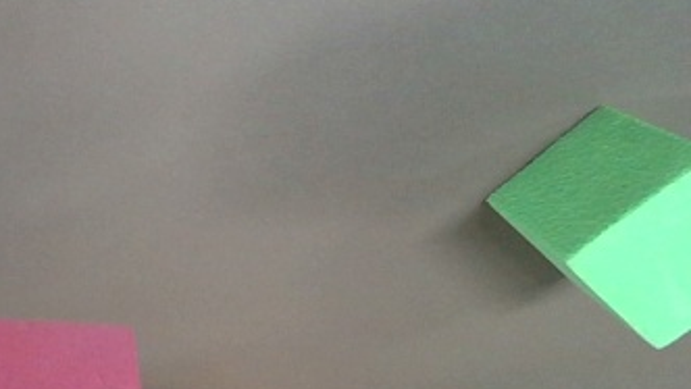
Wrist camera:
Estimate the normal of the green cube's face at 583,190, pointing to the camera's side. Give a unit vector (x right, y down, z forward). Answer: (-0.59, -0.62, -0.52)
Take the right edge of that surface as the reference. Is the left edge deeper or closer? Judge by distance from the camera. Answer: deeper
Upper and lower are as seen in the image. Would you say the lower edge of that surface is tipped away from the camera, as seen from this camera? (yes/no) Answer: no
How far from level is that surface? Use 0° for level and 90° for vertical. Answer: 89 deg
